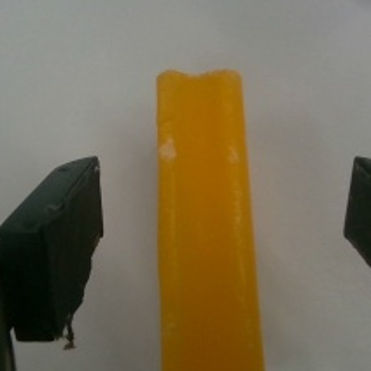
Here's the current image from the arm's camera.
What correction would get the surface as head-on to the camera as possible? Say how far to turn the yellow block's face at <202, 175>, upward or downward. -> turn it down by 13 degrees
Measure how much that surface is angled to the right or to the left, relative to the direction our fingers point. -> left by 1 degree
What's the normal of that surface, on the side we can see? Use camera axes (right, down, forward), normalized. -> x=-0.03, y=-0.21, z=-0.98
